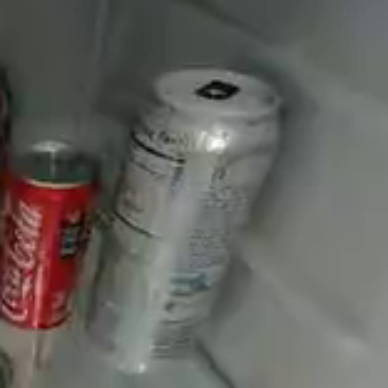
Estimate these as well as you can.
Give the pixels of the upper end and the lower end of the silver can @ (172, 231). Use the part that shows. (228, 71) and (123, 370)
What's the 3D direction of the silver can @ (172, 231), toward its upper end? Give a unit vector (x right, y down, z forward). (0.26, -0.88, -0.41)
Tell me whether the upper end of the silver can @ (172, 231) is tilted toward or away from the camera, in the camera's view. Toward
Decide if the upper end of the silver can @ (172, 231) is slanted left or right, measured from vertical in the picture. Right
